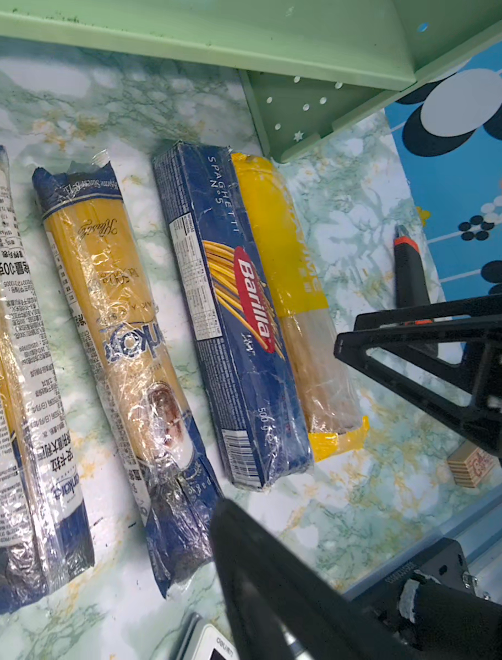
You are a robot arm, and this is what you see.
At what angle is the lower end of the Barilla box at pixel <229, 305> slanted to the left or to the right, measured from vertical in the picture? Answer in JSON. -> {"direction": "right", "degrees": 14}
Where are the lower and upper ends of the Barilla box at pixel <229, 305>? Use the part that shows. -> <276, 488> and <186, 138>
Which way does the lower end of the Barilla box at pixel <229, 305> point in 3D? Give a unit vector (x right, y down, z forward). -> [0.22, 0.97, -0.01]
